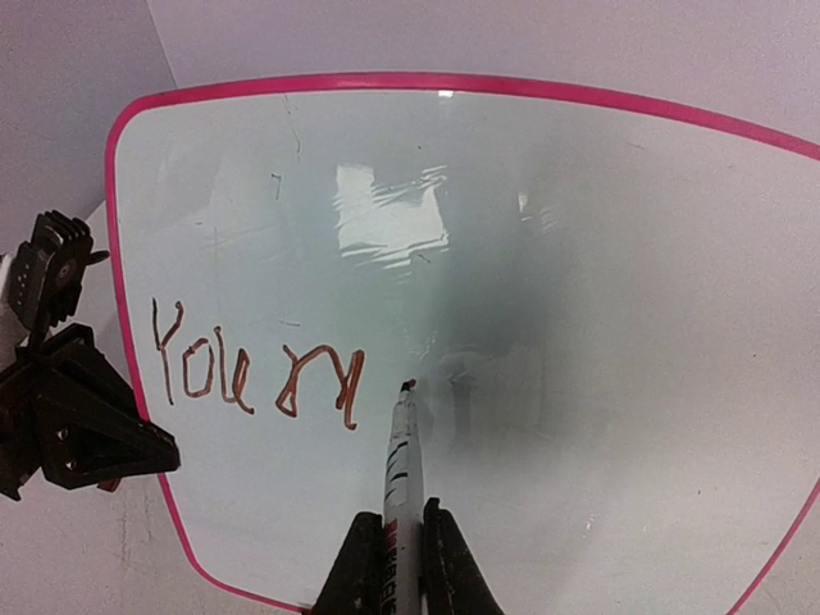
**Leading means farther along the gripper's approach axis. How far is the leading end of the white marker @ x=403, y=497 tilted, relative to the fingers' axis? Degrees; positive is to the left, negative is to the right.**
0

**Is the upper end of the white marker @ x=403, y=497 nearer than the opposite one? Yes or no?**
No.

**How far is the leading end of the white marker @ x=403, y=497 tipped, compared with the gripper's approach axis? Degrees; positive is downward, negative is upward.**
16

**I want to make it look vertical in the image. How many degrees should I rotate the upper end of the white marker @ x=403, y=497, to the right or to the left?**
0 degrees.

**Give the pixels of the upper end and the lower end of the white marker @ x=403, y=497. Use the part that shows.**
x=403, y=381 and x=403, y=614

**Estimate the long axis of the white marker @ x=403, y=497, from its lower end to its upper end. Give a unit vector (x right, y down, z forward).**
[-0.02, -0.17, 0.99]

